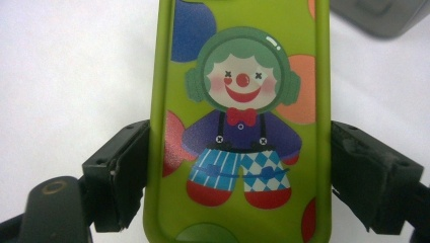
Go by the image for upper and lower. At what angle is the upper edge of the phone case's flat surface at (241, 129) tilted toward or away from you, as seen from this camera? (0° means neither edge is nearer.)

3° away

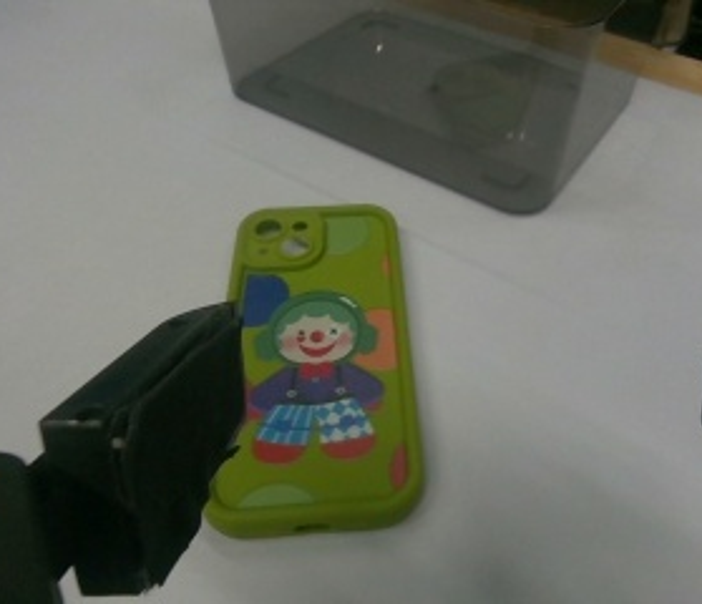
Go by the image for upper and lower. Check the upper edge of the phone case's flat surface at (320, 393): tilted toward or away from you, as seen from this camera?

Away

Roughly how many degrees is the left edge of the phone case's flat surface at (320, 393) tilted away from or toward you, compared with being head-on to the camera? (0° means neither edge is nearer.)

7° away

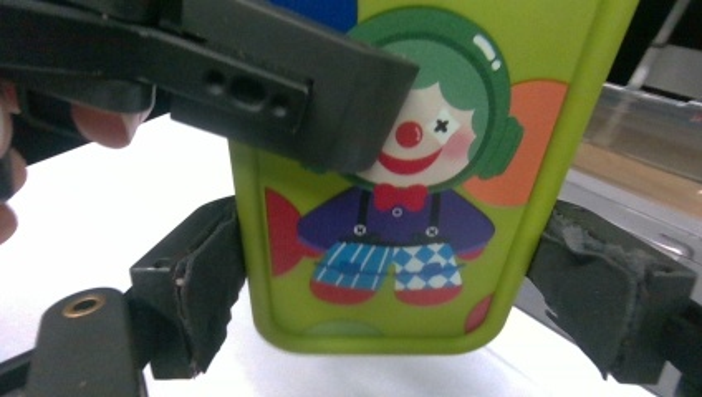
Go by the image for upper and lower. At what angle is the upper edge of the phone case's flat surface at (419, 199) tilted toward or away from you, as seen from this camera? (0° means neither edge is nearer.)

29° toward

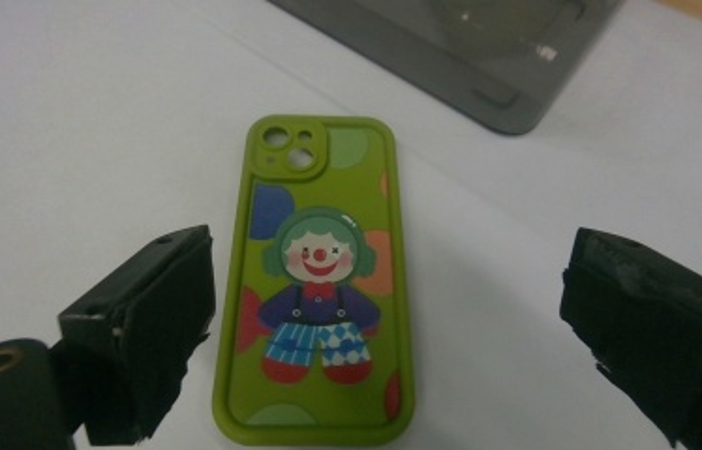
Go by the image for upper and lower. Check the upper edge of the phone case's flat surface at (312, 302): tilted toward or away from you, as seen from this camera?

Away

